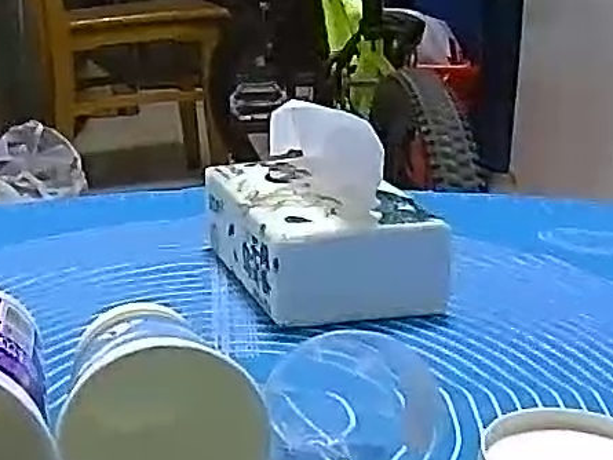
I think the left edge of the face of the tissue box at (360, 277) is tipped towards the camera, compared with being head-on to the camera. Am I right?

Yes

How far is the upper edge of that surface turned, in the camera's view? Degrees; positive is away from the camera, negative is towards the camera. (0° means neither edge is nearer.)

-19

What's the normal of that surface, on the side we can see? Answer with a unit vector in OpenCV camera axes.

(0.31, 0.26, -0.91)

